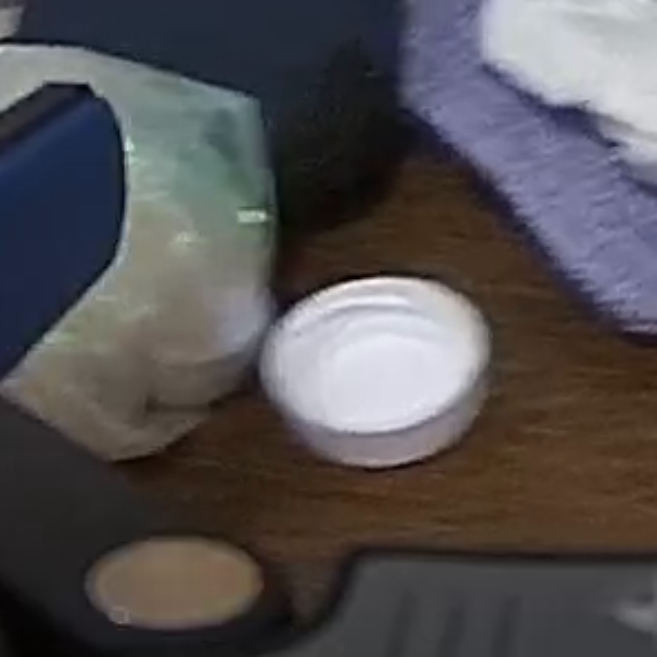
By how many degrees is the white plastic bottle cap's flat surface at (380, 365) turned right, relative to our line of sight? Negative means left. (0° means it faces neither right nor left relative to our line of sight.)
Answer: -17
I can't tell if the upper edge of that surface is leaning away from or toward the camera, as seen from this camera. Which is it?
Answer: Away.
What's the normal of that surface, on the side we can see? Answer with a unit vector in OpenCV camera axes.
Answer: x=-0.24, y=-0.65, z=-0.72
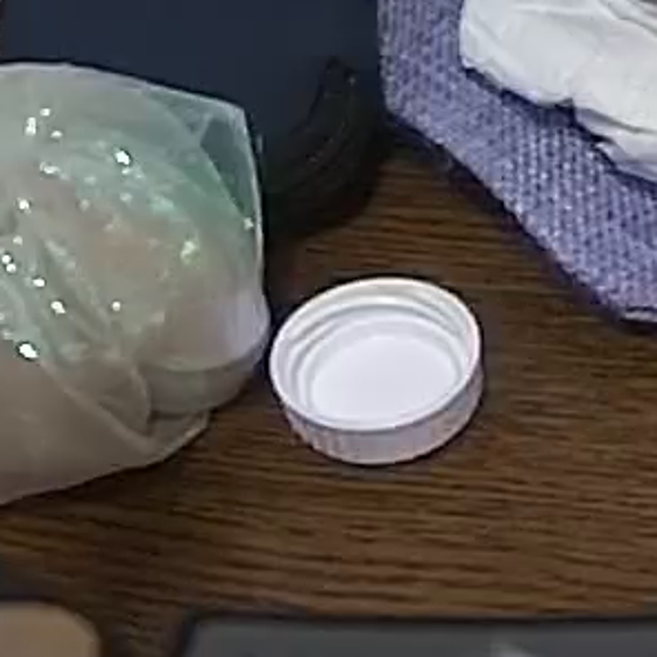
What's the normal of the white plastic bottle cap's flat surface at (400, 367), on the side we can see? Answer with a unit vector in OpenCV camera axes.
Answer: x=-0.20, y=-0.58, z=-0.79
